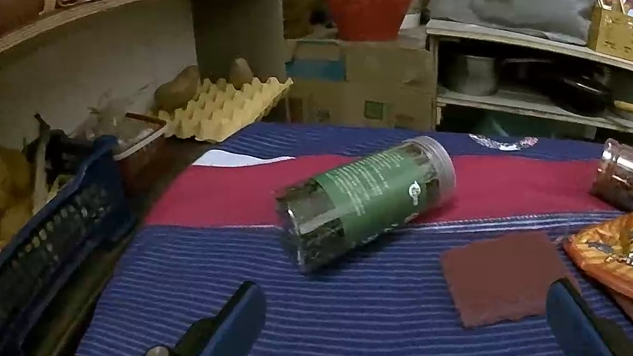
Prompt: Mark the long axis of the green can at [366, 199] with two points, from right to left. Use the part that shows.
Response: [451, 159] and [283, 240]

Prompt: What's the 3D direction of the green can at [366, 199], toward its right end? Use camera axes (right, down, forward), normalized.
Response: (0.87, -0.36, 0.35)

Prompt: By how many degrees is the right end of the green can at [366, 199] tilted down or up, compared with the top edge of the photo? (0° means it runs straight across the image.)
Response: up by 26 degrees

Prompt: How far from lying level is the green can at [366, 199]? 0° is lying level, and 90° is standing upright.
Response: 1 degree

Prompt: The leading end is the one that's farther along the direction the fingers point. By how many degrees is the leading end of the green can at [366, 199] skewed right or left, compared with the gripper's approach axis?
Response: right by 51 degrees

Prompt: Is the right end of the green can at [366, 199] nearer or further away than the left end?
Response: further away

